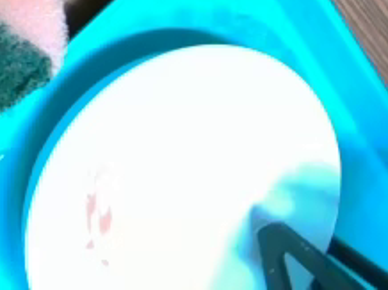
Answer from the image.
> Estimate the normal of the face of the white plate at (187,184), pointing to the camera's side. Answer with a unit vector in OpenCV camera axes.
[0.62, 0.38, -0.69]
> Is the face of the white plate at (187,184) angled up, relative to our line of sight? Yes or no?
no
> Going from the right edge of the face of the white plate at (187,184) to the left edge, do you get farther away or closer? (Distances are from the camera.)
closer
